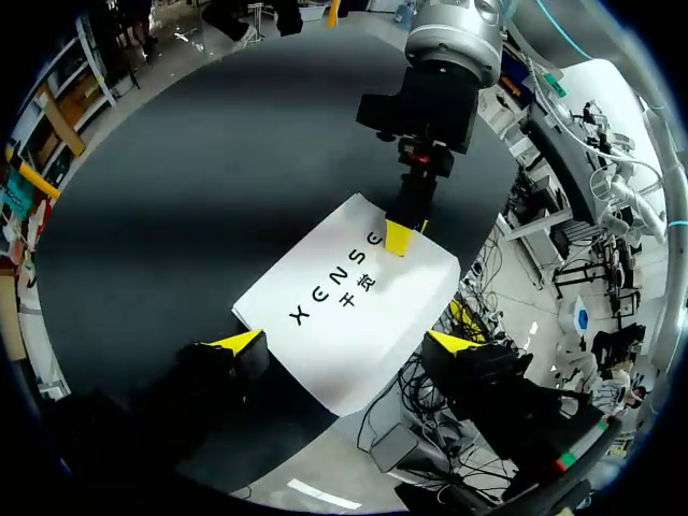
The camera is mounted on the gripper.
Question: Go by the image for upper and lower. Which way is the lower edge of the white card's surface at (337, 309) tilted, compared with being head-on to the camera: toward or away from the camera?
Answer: toward the camera

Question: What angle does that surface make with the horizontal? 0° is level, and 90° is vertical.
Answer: 27 deg

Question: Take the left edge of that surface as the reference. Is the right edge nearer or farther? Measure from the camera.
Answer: nearer

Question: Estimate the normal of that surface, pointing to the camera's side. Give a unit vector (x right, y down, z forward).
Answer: (-0.13, -0.50, -0.86)

